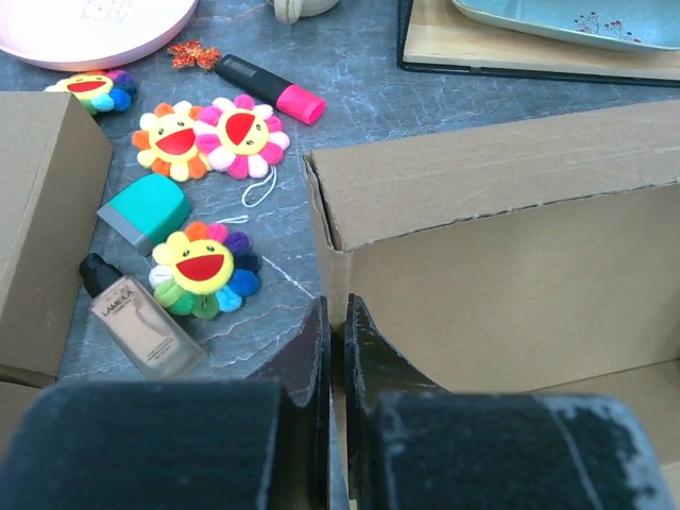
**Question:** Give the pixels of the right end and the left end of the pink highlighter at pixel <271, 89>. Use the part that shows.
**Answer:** <322, 114> and <216, 61>

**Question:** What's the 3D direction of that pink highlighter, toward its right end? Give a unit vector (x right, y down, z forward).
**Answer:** [0.82, 0.50, -0.27]

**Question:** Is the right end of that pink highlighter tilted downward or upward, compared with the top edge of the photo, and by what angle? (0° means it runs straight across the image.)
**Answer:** downward by 27°

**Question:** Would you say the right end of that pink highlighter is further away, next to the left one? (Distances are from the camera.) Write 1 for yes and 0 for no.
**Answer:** 0

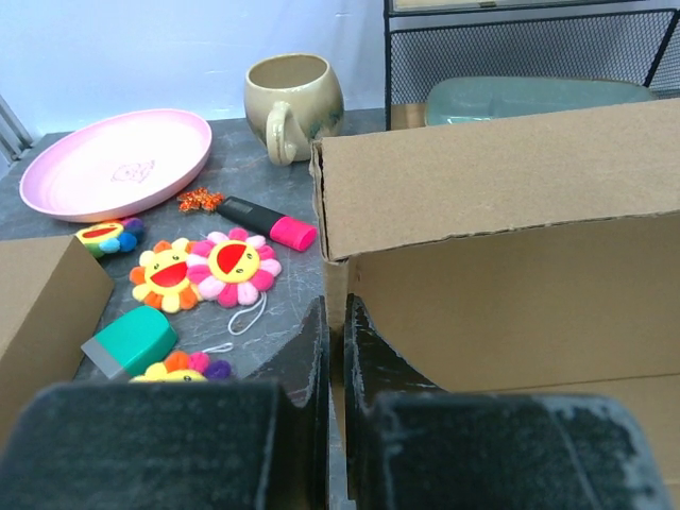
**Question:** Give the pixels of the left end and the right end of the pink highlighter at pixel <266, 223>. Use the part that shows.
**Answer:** <219, 202> and <312, 243>

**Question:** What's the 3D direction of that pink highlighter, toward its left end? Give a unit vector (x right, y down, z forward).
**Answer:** [-0.80, -0.35, 0.49]

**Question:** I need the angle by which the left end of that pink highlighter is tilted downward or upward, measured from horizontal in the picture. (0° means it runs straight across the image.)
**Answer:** upward by 24°

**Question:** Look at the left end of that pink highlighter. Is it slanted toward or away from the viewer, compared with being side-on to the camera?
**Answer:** away from the viewer

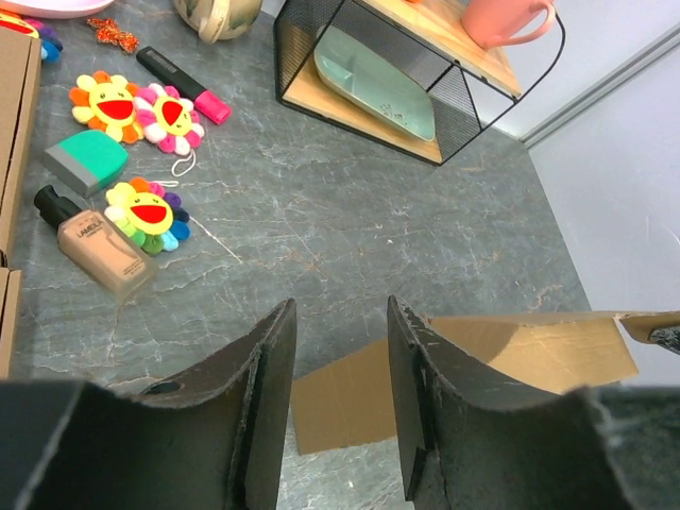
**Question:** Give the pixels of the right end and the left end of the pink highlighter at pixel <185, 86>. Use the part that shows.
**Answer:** <227, 118> and <139, 50>

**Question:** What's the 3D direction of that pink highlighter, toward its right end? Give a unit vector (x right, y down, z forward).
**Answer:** [0.79, 0.59, 0.19]

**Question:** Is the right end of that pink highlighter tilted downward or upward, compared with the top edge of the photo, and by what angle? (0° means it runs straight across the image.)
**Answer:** downward by 38°

